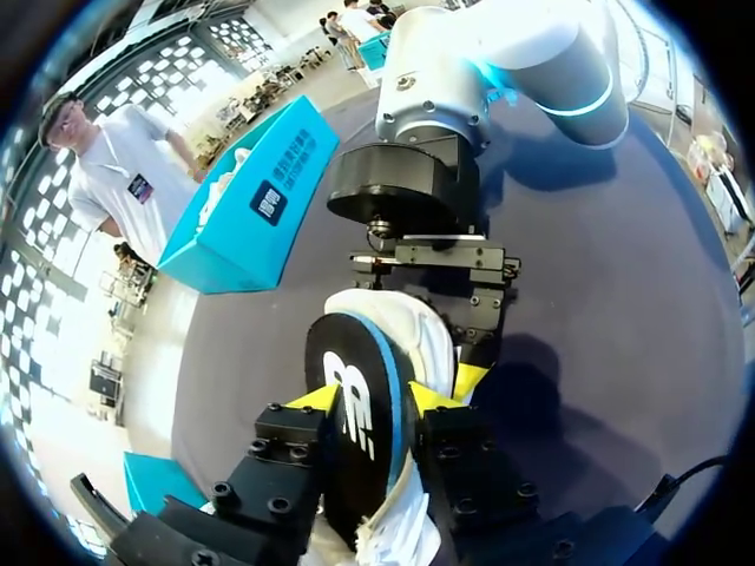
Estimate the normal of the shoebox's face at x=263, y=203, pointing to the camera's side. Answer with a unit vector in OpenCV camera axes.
(0.87, -0.04, -0.49)
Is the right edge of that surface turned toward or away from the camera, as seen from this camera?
away
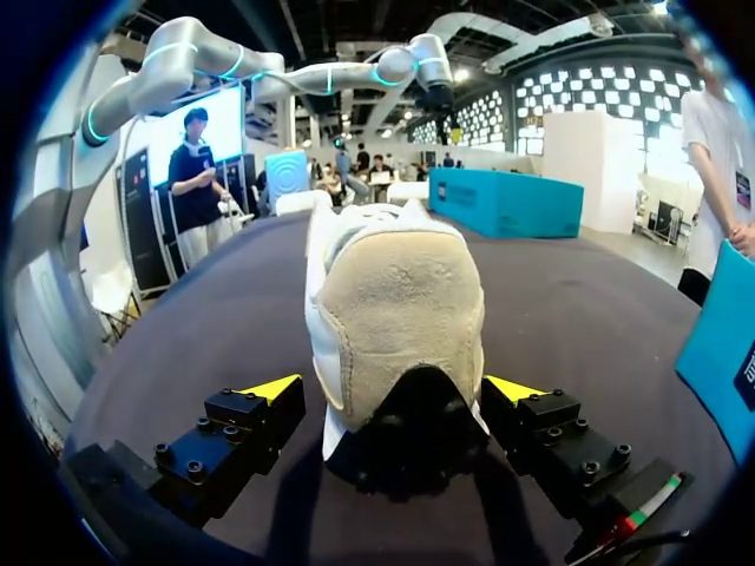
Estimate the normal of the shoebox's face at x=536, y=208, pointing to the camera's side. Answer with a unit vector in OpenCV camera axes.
(0.16, 0.45, -0.88)
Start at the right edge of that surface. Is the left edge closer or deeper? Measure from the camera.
closer
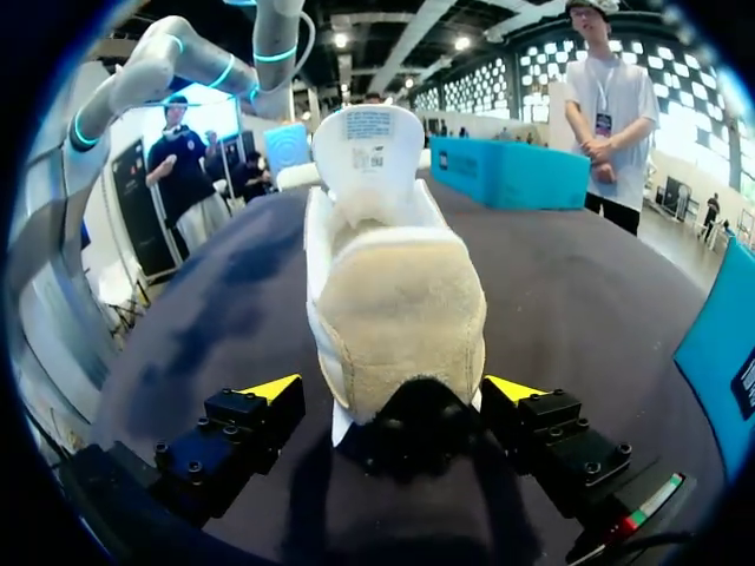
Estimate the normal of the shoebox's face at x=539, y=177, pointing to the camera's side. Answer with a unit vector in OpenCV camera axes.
(0.16, 0.55, -0.82)
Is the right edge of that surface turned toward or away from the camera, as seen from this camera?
away
